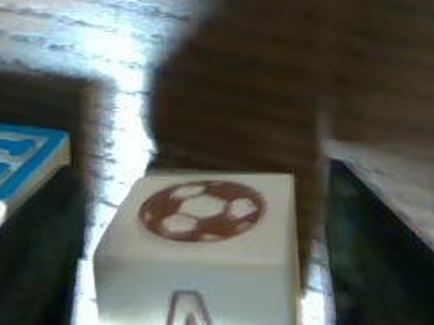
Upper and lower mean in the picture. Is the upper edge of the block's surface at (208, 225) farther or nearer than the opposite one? Farther.
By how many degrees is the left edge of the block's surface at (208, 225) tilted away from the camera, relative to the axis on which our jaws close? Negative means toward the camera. 0
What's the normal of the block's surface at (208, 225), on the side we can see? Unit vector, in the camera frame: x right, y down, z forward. (0.02, -0.91, -0.41)
